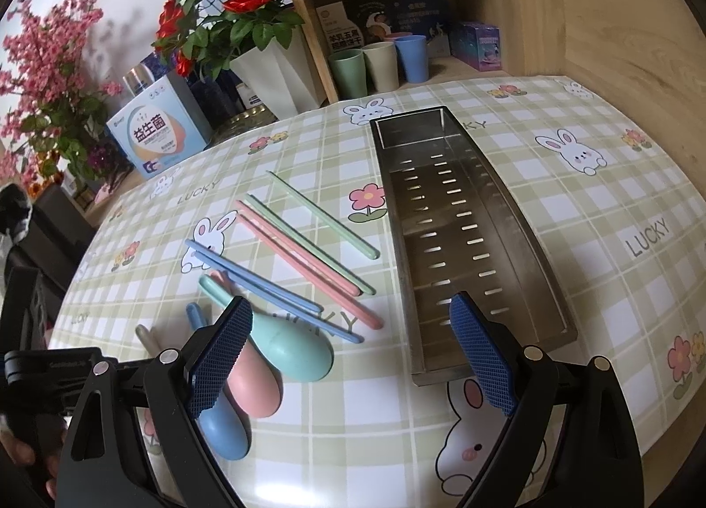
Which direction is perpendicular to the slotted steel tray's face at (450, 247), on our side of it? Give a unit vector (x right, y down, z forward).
[-0.26, -0.58, -0.77]
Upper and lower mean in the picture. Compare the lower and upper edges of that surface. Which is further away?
The upper edge
